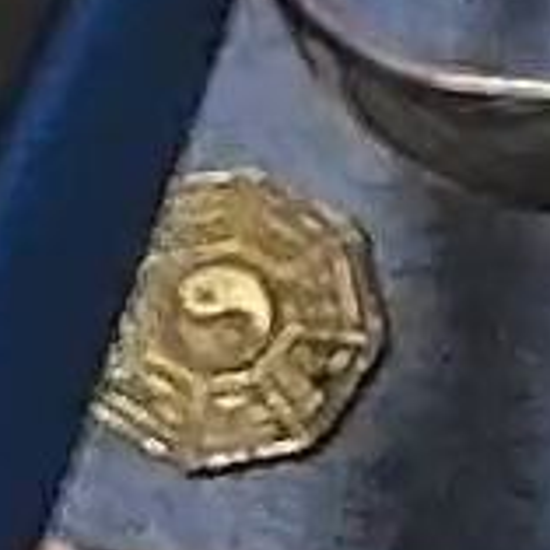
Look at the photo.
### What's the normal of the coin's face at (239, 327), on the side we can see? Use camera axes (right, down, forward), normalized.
(-0.27, -0.27, -0.92)

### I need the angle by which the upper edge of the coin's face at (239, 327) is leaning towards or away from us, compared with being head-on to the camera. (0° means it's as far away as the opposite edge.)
15° away

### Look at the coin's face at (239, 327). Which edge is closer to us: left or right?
right

